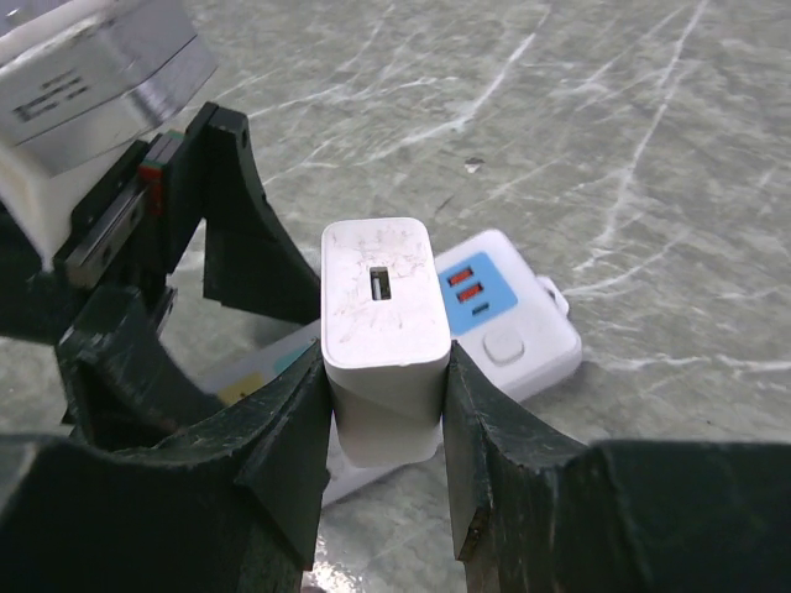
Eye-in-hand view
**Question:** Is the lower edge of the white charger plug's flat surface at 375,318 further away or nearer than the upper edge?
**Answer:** Nearer

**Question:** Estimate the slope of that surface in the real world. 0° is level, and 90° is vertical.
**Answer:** 20°

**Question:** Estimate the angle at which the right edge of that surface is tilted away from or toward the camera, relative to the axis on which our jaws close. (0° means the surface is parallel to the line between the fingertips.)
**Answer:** 1° away from the camera

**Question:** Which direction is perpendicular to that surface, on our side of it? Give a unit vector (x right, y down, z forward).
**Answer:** x=0.00, y=-0.67, z=-0.75

